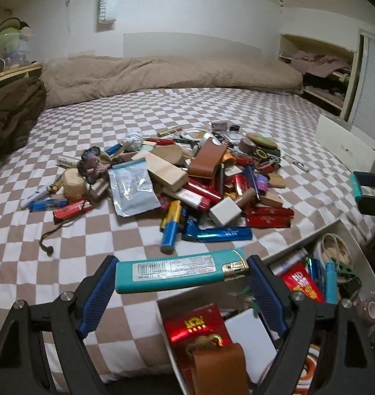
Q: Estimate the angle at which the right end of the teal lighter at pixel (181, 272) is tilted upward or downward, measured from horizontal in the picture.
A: 9° upward
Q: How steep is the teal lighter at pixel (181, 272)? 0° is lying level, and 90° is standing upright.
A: 1°
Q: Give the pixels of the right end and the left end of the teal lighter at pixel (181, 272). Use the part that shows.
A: (247, 259) and (114, 280)
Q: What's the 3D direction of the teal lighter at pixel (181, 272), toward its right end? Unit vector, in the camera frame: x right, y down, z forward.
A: [0.97, -0.11, 0.20]
